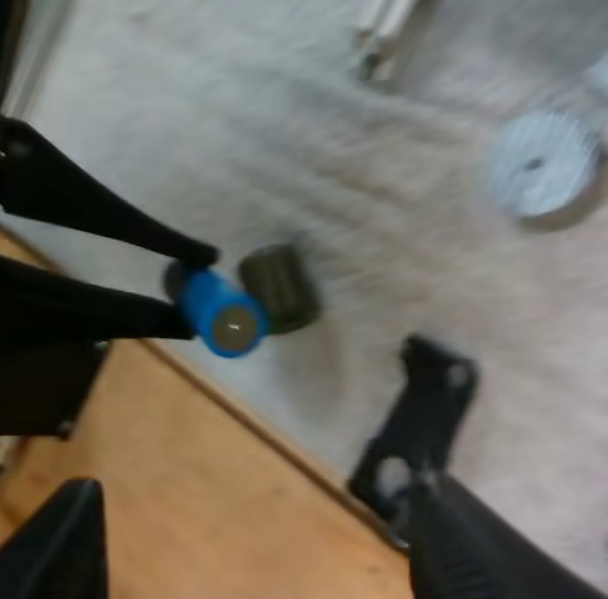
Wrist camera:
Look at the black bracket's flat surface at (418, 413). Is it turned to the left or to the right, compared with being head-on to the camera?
left
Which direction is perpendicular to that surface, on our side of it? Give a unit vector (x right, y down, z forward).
[-0.46, -0.23, -0.86]
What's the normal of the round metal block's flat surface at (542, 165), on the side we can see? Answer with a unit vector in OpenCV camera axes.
[-0.56, -0.19, -0.81]
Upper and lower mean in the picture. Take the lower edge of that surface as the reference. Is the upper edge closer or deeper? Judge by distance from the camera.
deeper
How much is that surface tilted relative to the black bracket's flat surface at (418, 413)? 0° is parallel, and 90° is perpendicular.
6 deg
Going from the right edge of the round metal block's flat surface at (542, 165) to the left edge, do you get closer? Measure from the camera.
no
